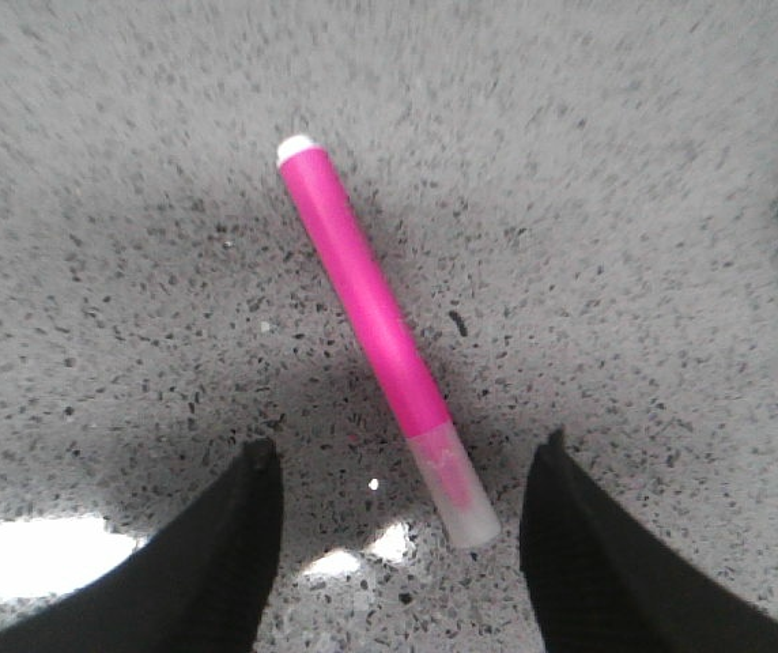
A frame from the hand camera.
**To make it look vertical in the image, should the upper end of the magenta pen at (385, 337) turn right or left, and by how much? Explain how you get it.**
Ends: upper (290, 138); lower (482, 543)
Result: turn it 25 deg right

